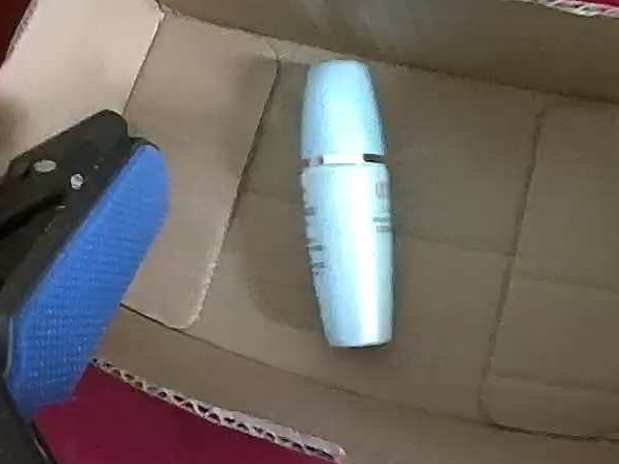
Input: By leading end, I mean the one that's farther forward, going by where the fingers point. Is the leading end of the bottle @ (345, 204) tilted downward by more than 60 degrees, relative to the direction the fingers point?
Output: no
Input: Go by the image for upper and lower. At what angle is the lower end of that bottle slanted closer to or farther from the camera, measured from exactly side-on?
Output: 4 degrees closer
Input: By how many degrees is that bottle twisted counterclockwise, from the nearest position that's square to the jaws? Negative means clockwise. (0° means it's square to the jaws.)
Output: 7
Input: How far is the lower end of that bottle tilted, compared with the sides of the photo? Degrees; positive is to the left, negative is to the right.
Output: -4
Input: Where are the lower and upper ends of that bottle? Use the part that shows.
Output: (357, 347) and (337, 60)
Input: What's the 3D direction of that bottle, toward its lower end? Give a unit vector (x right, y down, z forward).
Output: [0.05, 1.00, -0.03]
